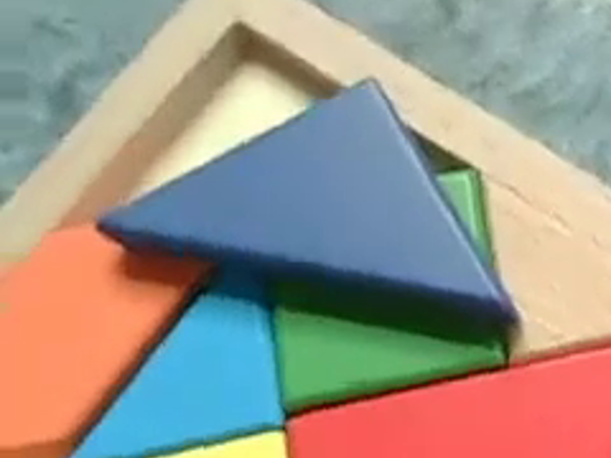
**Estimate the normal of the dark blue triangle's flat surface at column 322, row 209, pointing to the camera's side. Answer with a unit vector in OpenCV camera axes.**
(-0.35, -0.41, -0.84)

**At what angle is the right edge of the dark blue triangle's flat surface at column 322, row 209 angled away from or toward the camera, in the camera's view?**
22 degrees toward the camera

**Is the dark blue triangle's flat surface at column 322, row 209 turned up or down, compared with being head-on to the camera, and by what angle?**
27 degrees up

